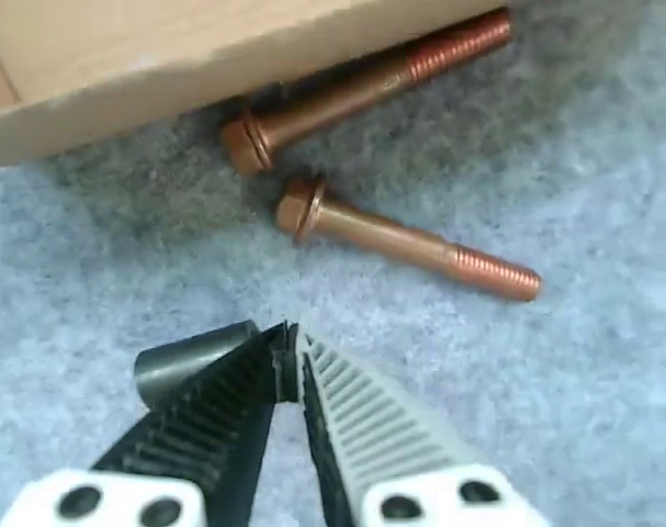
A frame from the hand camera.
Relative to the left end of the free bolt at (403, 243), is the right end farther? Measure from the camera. Yes
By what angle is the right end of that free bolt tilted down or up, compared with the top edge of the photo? 20° down
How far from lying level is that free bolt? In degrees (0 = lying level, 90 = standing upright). 6°
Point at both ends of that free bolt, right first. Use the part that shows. (539, 291) and (279, 199)
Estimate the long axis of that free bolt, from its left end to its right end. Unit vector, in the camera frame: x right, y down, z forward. [0.93, 0.32, 0.19]
